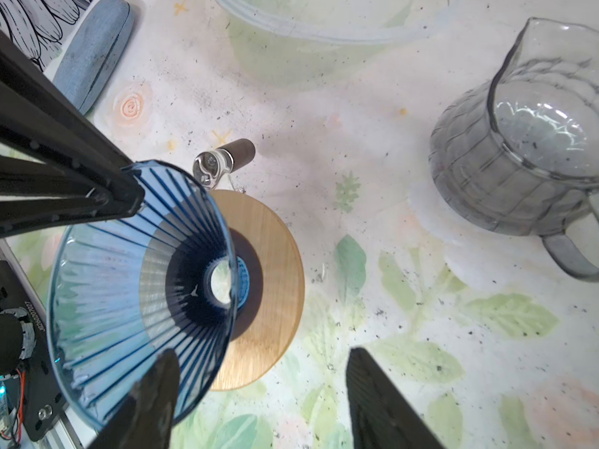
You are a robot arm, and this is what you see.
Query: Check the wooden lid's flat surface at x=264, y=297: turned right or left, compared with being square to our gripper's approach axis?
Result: left
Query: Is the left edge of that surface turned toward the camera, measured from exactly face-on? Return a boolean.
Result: false
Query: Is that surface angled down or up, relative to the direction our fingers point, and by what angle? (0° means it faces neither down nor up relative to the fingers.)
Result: 40° up
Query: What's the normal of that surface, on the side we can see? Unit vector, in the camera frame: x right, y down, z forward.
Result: x=-0.21, y=-0.11, z=-0.97
